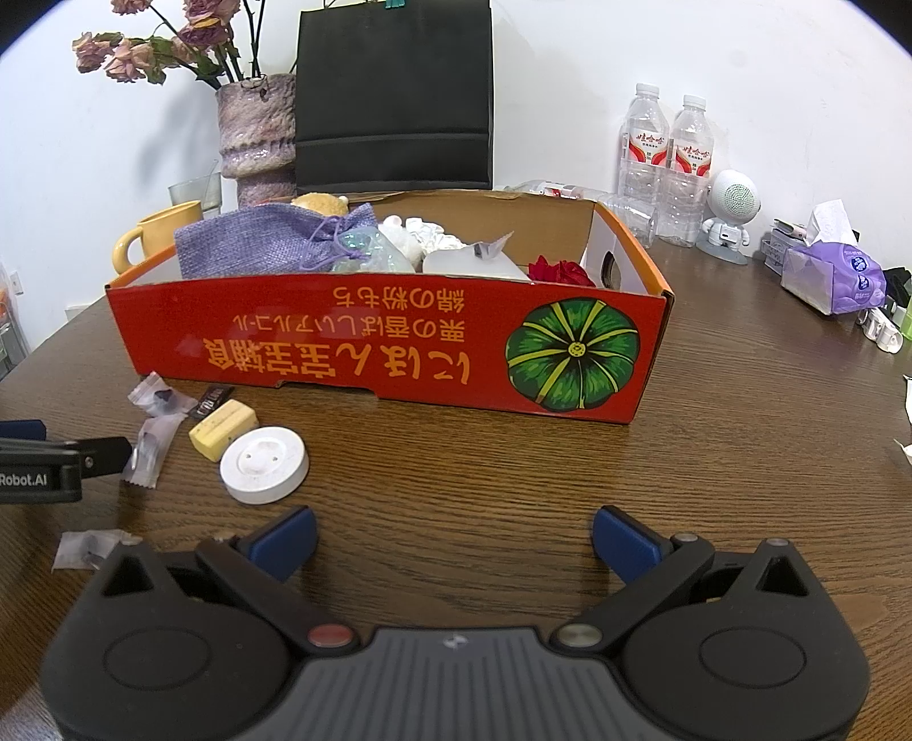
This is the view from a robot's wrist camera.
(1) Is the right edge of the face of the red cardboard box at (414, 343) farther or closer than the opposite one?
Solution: Closer
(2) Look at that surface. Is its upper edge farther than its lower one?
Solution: Nope
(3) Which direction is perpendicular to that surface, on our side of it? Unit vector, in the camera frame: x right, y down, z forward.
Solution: (-0.16, 0.58, -0.80)
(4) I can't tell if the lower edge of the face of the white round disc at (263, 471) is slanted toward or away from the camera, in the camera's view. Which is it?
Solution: Toward the camera
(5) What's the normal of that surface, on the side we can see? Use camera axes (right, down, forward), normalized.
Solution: (0.01, -0.83, -0.56)
